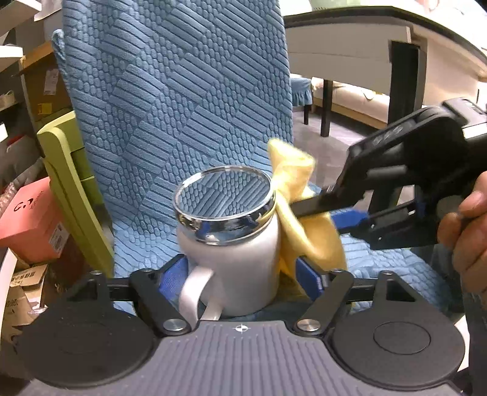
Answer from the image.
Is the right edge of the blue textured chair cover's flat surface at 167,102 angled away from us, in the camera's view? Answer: Yes.
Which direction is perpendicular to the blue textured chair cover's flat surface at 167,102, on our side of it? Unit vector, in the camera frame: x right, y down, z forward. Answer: x=0.45, y=0.33, z=-0.83
